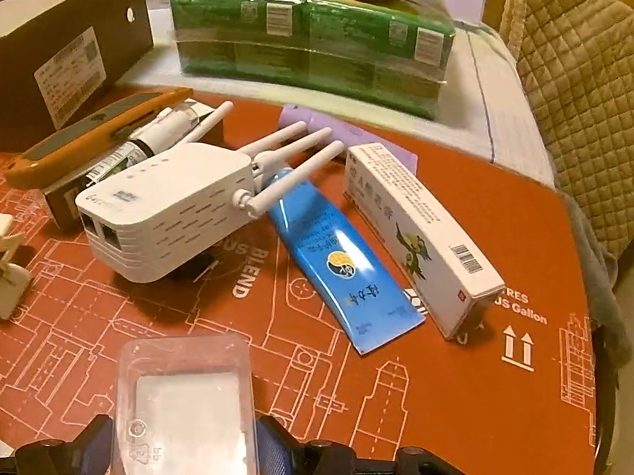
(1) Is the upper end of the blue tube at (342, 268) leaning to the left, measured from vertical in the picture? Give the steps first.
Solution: Ends: upper (286, 194); lower (393, 345)
Result: Yes
